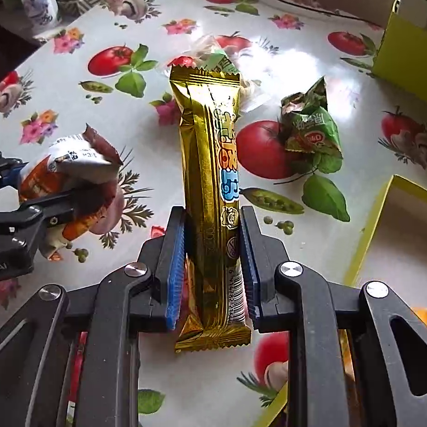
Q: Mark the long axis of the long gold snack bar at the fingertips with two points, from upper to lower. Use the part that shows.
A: column 204, row 64 and column 218, row 350
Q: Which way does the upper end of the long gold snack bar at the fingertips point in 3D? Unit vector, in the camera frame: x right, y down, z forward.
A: (-0.05, -1.00, 0.03)
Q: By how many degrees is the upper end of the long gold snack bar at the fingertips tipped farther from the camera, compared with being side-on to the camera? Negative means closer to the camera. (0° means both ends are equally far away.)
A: 4
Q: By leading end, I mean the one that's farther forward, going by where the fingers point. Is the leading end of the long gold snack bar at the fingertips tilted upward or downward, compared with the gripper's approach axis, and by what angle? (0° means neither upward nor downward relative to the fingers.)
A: 59° up
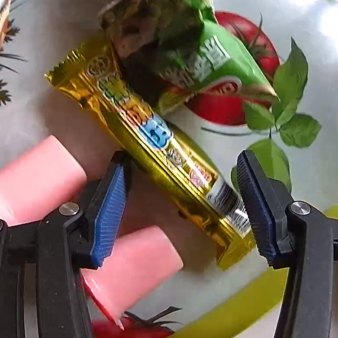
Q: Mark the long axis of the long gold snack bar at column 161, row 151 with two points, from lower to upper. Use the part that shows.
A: column 256, row 244 and column 73, row 51
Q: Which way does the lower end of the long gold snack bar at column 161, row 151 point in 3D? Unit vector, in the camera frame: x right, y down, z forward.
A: (0.68, 0.72, 0.12)
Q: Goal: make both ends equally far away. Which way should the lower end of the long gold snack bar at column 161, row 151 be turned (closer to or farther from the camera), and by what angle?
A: Turn it 4° closer to the camera
